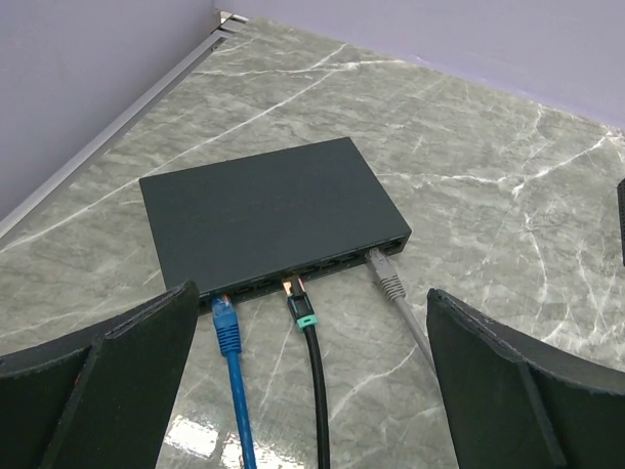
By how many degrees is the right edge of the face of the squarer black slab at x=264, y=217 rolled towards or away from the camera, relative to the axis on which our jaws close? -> away by 7 degrees
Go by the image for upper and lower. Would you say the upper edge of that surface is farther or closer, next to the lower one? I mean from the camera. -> farther
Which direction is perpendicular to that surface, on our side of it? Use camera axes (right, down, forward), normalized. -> x=0.10, y=-0.60, z=-0.79
